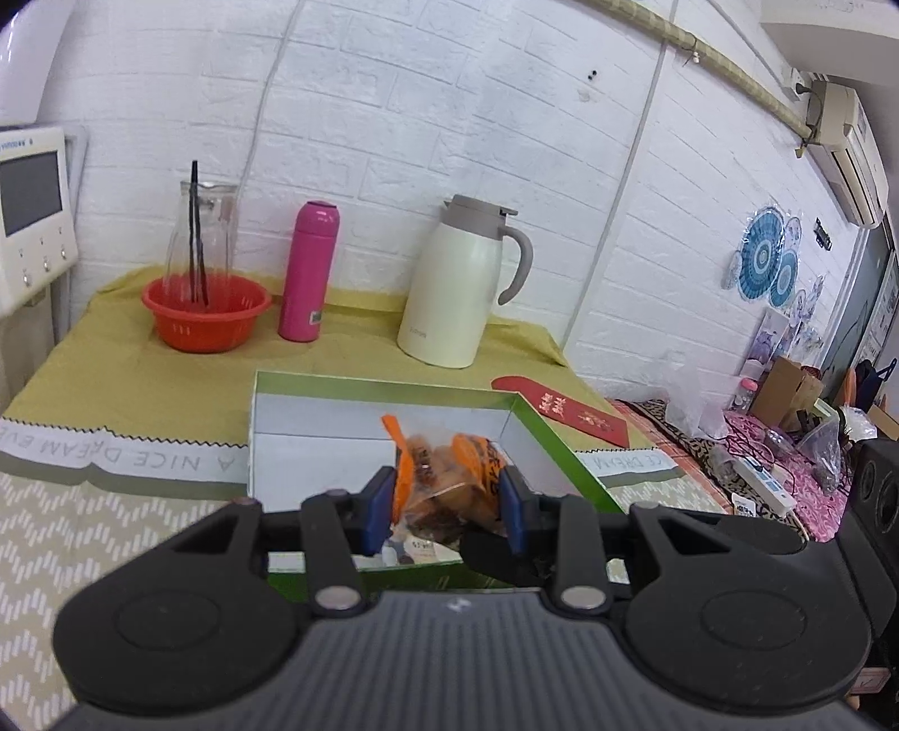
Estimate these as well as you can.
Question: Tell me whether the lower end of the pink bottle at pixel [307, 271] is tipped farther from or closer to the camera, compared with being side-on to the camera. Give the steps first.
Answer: Ends: lower [299, 342]; upper [319, 200]
Axis, upper to lower (right, down, forward): x=-0.23, y=0.91, z=0.36
Result: Farther

